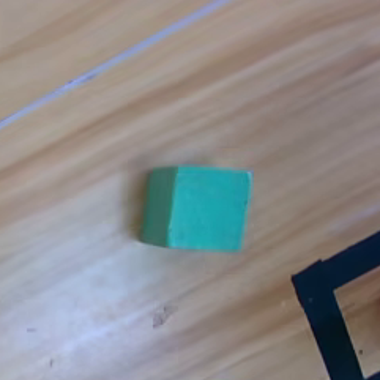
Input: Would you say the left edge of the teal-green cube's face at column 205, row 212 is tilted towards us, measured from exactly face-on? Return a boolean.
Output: True
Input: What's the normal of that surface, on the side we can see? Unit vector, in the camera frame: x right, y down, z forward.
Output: (0.37, -0.01, -0.93)
